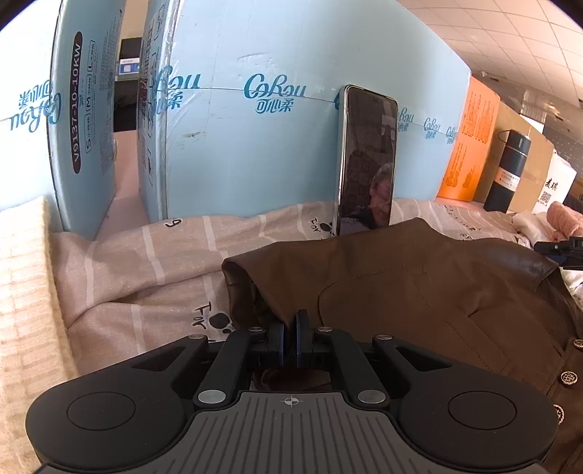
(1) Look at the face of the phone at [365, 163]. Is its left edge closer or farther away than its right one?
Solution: Closer
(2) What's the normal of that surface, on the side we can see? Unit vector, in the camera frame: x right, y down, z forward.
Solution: [0.50, 0.26, -0.83]
